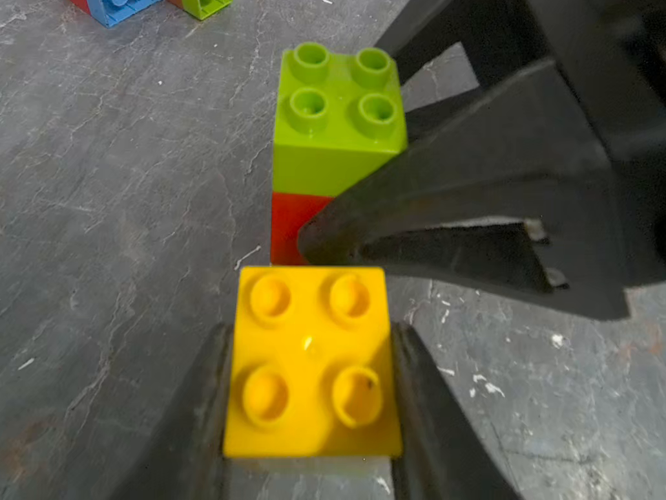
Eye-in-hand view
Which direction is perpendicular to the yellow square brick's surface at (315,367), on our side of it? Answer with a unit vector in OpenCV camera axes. (0.06, -0.39, -0.92)
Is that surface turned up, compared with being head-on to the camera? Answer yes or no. Yes.
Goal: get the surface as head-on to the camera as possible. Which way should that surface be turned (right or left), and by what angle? Turn it left by 2 degrees.
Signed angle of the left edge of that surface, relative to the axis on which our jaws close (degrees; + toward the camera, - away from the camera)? 2
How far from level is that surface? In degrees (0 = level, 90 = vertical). 5 degrees.
